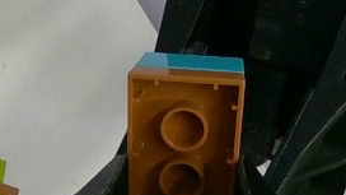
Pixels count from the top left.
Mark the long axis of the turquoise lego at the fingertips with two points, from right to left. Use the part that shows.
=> column 244, row 65 and column 137, row 58
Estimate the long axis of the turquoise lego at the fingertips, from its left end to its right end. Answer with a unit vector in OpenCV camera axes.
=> [0.99, 0.07, -0.12]
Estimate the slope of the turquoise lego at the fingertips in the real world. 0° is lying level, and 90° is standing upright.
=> 57 deg.
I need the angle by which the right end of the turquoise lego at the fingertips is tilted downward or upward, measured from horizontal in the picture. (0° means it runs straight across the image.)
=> Down by 4 deg.
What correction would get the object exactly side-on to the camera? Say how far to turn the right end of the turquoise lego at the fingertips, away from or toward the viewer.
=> Turn it away from the viewer by 5 deg.
